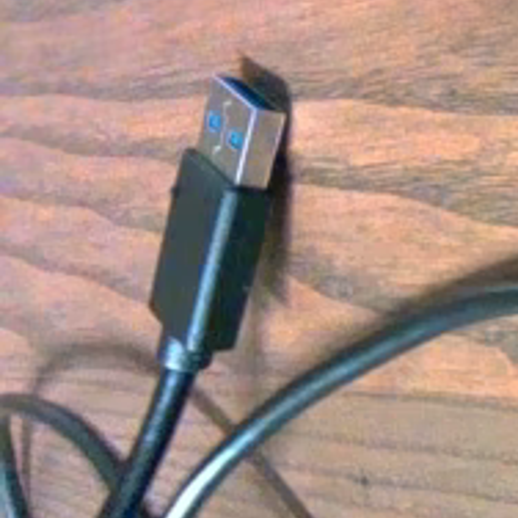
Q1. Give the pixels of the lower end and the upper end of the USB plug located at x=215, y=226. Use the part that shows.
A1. x=186, y=370 and x=245, y=83

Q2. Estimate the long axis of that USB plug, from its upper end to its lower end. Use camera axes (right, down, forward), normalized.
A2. [-0.20, 0.87, 0.44]

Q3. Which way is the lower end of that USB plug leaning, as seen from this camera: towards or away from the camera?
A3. away from the camera

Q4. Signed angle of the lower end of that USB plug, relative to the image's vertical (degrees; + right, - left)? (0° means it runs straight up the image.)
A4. -12

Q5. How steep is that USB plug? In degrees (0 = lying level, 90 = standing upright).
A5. 9 degrees

